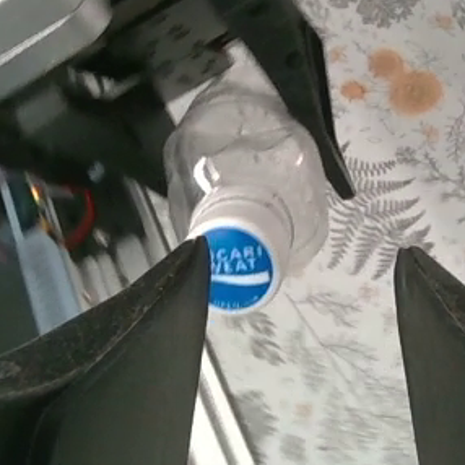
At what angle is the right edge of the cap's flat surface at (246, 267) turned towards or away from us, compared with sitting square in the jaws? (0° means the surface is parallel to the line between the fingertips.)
3 degrees towards us.
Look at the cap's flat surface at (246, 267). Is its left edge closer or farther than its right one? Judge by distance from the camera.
Farther.
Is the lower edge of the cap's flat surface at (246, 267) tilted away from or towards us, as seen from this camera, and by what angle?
22 degrees away from us.
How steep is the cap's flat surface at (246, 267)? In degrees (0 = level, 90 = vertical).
40 degrees.
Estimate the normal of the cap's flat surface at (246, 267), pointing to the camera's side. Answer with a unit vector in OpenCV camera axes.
x=-0.16, y=0.32, z=-0.93
